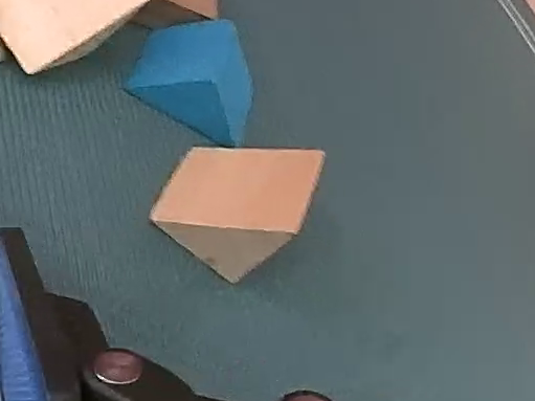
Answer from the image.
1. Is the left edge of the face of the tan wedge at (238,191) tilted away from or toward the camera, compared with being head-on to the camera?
away
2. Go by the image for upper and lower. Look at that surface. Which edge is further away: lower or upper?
upper
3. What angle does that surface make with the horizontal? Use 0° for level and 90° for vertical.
46°
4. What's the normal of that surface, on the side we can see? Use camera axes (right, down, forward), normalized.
x=-0.20, y=-0.72, z=-0.67
